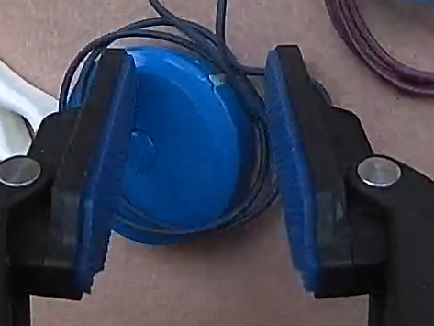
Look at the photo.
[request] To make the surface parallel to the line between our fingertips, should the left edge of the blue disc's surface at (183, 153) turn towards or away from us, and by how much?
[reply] turn it towards us by 26 deg
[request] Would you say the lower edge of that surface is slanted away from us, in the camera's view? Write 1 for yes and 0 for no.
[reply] 1
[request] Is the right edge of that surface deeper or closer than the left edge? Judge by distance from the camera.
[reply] closer
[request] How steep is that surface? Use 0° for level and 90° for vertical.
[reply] 3 deg
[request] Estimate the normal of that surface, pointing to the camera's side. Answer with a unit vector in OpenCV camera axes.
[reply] [-0.41, 0.26, -0.87]
